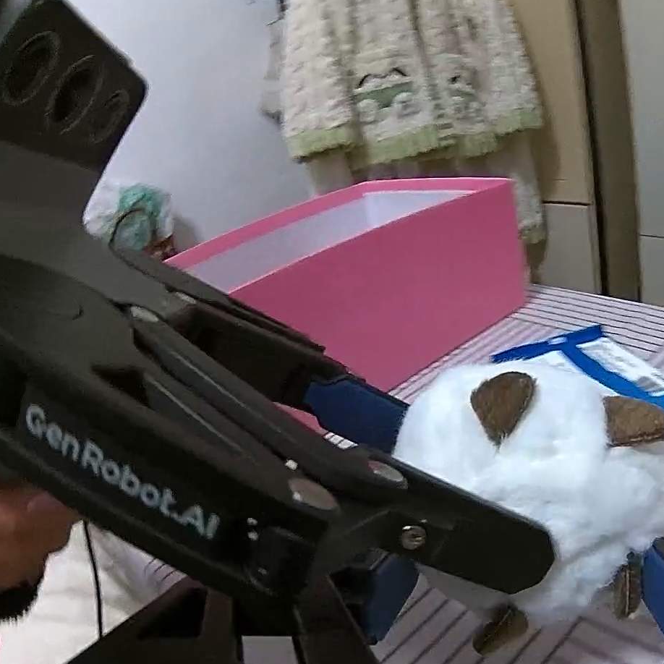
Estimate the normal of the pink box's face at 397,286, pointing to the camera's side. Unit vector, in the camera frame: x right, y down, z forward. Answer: [0.55, 0.17, -0.82]
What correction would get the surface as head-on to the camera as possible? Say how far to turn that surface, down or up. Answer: Turn it up by 9 degrees.
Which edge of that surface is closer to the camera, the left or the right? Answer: Left.
